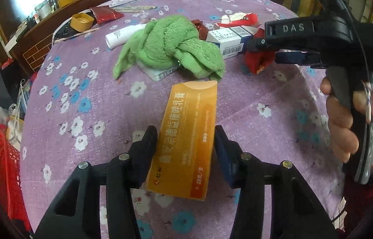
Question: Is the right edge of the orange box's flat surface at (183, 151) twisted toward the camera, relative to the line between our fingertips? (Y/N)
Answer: Y

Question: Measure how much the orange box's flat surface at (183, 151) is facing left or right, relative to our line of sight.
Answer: 10 degrees left.

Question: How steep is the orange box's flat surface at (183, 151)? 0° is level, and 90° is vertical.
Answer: 9 degrees.

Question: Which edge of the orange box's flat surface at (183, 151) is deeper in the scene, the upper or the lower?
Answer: Upper.

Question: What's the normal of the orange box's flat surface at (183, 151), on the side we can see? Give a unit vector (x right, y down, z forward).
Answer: x=-0.15, y=-0.51, z=-0.85

